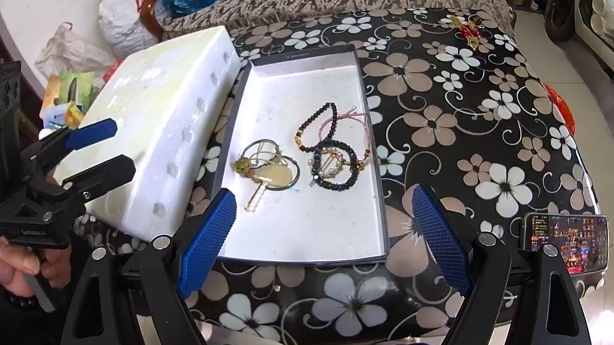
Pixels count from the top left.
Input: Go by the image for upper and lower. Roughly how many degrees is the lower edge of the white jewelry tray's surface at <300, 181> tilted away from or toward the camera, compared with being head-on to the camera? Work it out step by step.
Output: Normal (right, down, forward): (-0.21, -0.46, -0.86)
Result: toward by 26 degrees
